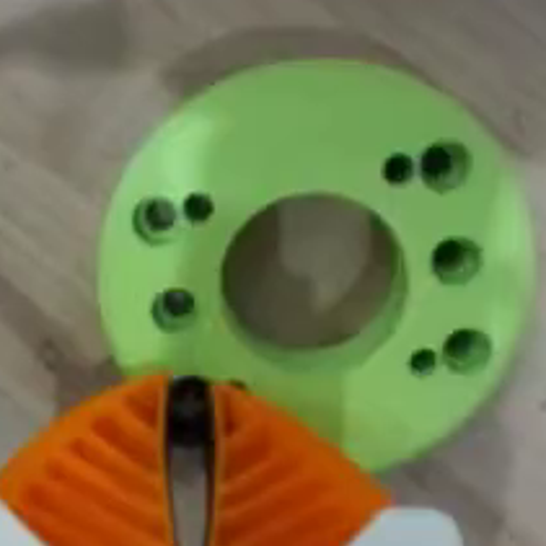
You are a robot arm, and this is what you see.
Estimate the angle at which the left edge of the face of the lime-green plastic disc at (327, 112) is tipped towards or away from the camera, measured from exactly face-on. Towards by 5°
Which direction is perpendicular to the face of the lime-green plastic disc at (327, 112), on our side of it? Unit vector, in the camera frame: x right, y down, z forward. x=0.04, y=0.21, z=-0.98
